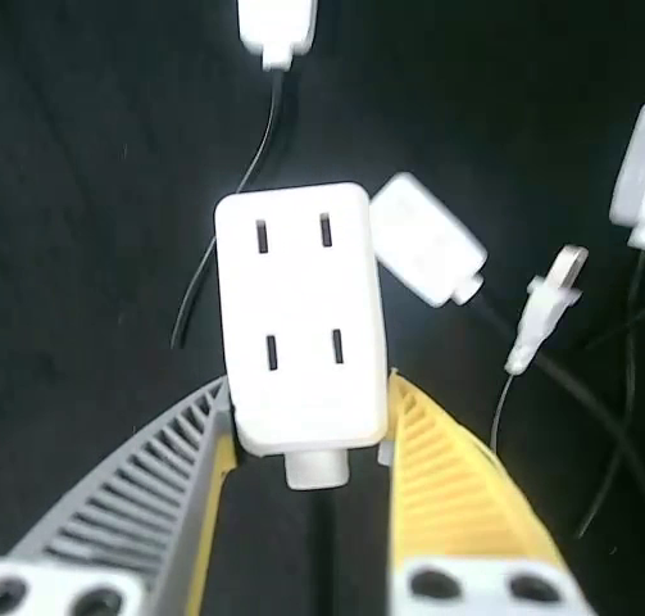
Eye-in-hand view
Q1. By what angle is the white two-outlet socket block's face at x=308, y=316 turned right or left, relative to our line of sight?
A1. left by 2°

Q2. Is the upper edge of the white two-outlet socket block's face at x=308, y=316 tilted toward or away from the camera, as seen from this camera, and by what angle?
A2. away by 5°

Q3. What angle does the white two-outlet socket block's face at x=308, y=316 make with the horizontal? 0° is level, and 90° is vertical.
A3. 15°

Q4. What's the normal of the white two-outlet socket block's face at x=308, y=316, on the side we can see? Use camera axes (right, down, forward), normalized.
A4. [-0.01, -0.10, -0.99]

